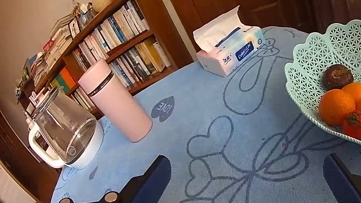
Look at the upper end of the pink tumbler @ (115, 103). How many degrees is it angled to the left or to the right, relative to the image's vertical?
To the left by 39 degrees.
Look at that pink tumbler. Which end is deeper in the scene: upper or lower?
The lower end.
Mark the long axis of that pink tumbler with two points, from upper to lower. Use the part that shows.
(89, 67) and (144, 136)
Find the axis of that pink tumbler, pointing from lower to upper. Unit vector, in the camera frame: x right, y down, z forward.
[-0.51, -0.72, -0.47]
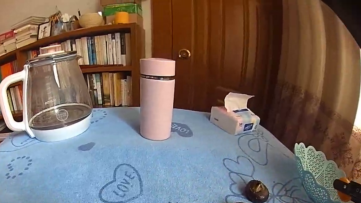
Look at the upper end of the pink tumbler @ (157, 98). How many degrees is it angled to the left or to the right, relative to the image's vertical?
To the right by 4 degrees.
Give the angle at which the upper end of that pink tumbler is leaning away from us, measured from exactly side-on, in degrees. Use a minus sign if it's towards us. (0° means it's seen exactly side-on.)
-16
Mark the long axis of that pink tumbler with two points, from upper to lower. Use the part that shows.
(159, 58) and (153, 140)
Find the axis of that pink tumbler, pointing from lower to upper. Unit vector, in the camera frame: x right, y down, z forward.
[0.15, -0.96, -0.26]
